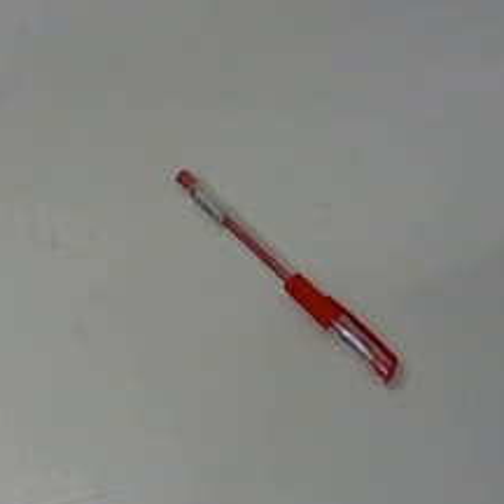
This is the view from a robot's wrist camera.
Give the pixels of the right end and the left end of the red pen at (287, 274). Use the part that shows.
(399, 375) and (177, 175)
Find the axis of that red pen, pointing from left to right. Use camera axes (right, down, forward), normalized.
x=0.64, y=0.58, z=-0.50
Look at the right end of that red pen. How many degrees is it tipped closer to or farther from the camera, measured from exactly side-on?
28° closer
